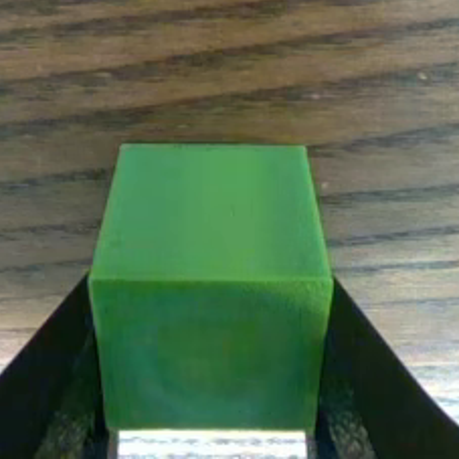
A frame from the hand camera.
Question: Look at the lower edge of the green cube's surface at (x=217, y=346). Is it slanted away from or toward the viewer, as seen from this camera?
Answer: away from the viewer

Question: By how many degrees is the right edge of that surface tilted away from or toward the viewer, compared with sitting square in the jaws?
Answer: away from the viewer by 1°

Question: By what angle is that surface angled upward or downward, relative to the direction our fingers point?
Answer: upward by 3°

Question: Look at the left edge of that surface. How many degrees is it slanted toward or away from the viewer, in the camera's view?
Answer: 0°

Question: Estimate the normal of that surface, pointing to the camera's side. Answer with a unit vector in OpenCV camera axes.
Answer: x=0.02, y=0.59, z=-0.81

